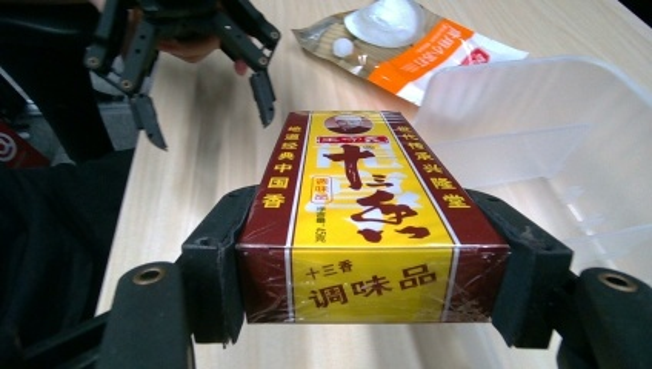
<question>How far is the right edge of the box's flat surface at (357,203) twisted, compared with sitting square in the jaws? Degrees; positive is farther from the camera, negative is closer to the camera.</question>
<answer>0</answer>
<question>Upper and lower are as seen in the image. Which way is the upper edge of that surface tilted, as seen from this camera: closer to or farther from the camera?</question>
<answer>farther</answer>
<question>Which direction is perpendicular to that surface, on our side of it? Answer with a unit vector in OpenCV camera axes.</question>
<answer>[0.00, -0.88, -0.48]</answer>
